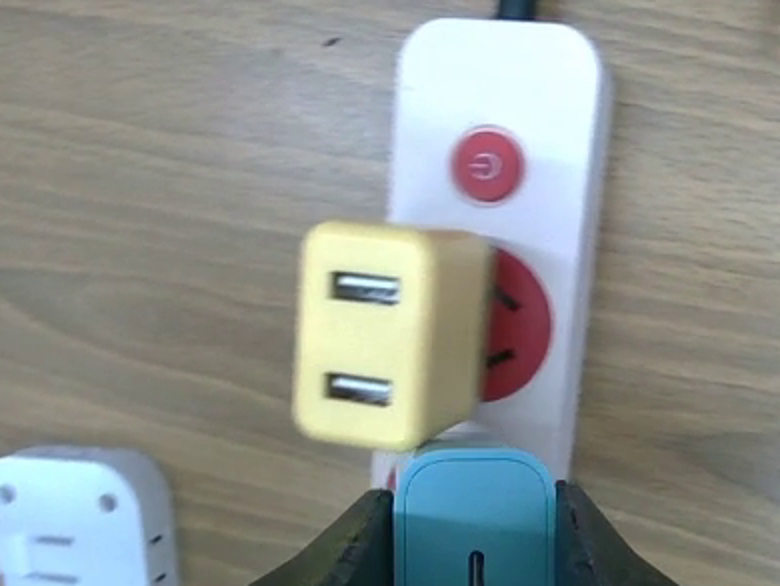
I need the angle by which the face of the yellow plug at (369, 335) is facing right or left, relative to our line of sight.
left by 21°
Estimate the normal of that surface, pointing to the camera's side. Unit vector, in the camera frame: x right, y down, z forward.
(-0.34, 0.05, -0.94)
